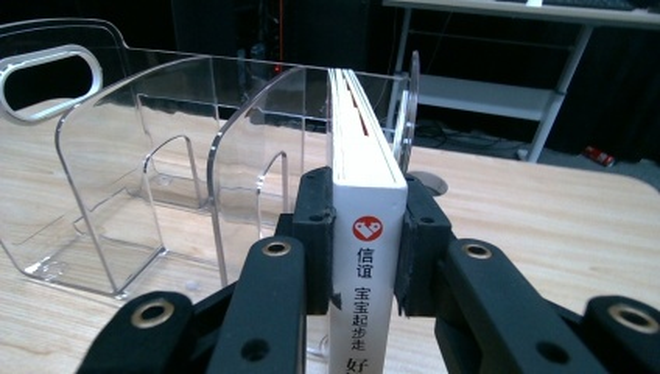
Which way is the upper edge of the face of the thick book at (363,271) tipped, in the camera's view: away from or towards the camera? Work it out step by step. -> Normal (right, down, forward): (0.03, 0.37, -0.93)
Result: Towards the camera
